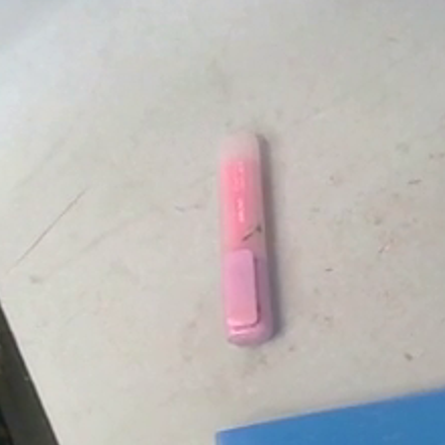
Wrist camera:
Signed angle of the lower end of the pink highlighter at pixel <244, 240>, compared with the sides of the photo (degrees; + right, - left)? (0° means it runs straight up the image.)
2

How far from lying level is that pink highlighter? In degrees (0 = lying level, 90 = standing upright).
2°

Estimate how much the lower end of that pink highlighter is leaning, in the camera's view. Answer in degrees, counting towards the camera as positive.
32

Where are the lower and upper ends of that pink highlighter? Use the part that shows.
<247, 345> and <240, 134>

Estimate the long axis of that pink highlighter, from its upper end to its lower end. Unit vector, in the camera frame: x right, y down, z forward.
[0.02, 0.84, -0.54]

